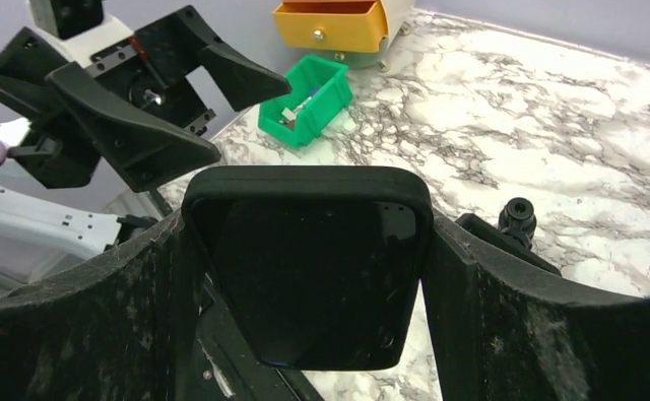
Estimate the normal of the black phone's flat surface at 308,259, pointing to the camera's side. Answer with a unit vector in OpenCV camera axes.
[-0.04, 0.74, -0.67]
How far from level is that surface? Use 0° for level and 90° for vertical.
82°
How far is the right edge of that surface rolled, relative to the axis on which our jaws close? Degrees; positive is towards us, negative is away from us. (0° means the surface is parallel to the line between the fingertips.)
2
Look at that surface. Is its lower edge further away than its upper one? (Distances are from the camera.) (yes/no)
yes
